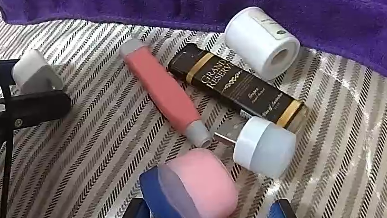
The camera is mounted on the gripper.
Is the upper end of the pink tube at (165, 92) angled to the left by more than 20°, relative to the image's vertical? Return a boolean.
true
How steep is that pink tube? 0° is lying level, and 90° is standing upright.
2°
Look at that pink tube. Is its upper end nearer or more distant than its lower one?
more distant
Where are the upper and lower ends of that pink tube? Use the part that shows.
(125, 41) and (206, 143)
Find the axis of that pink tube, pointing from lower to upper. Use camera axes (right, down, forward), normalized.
[-0.55, -0.66, 0.50]
